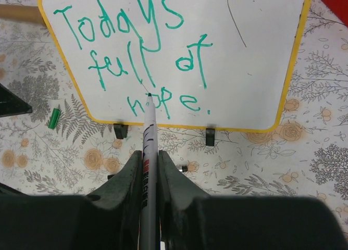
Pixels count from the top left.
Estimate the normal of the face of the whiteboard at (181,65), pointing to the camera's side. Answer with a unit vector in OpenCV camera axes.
(-0.21, 0.67, -0.71)
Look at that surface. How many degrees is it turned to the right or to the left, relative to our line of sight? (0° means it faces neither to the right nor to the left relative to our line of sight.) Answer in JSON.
{"direction": "left", "degrees": 12}
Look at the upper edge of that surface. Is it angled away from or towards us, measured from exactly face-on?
Towards.
